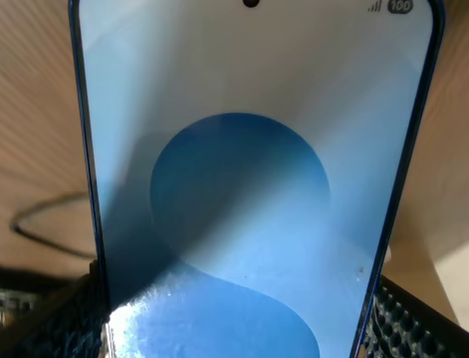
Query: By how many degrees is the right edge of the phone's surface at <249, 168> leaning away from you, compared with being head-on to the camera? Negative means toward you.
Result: -2
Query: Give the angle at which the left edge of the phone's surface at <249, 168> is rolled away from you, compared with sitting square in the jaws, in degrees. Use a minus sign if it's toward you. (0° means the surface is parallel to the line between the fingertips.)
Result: 4
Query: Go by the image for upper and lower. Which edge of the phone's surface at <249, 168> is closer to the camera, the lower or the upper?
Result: upper
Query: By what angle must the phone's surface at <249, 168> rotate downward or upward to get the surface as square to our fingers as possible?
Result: turn it down by 6°
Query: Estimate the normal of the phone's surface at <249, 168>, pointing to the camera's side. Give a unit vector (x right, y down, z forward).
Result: [-0.07, 0.35, -0.94]
